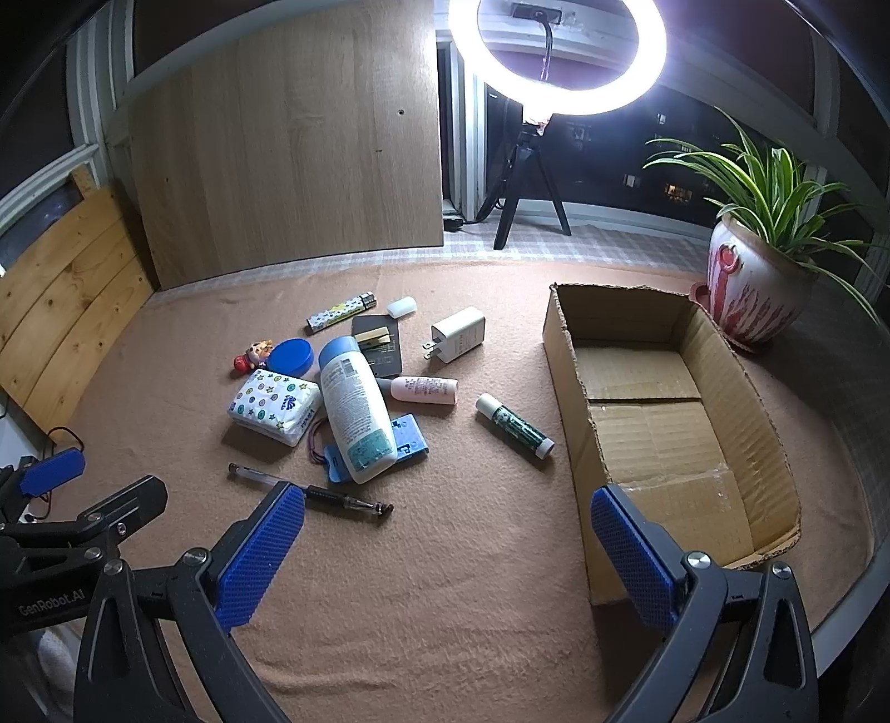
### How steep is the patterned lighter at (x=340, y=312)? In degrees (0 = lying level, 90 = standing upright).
0 degrees.

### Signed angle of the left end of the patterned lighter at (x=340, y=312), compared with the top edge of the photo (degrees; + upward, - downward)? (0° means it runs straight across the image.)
-24

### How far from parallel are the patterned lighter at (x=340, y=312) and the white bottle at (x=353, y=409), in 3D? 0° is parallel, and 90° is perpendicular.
80 degrees.

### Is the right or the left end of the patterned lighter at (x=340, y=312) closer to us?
The left end.

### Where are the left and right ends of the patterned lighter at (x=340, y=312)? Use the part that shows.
(x=307, y=327) and (x=374, y=297)

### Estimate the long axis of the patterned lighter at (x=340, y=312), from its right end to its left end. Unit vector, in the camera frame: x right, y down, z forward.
(-0.83, 0.42, -0.37)

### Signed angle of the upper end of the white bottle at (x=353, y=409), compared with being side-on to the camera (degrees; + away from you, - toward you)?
41

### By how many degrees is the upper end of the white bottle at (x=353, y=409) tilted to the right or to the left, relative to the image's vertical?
To the left by 18 degrees.

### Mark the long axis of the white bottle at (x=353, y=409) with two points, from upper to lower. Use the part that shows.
(x=332, y=339) and (x=377, y=478)

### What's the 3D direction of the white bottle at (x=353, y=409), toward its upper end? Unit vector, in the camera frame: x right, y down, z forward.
(-0.41, -0.66, 0.64)

